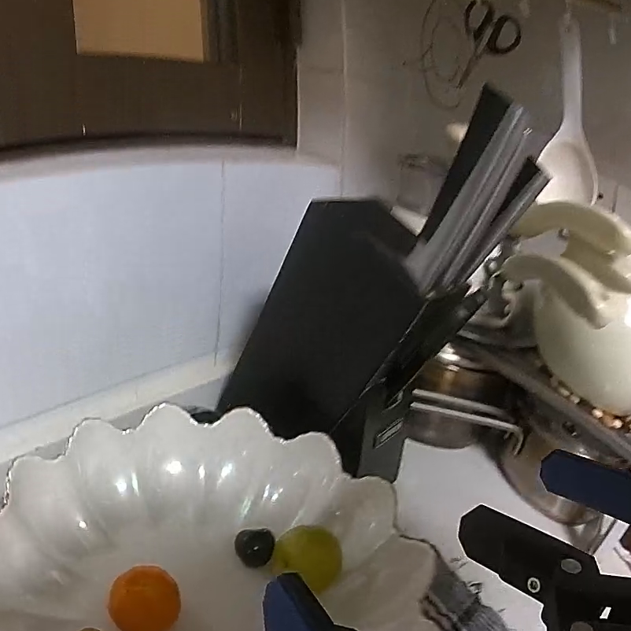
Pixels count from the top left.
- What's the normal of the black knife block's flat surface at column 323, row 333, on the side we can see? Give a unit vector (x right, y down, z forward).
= [-0.62, 0.19, -0.77]
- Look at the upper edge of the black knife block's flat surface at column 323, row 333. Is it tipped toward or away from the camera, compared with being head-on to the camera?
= Toward.
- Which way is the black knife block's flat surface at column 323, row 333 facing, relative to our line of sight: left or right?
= Left.
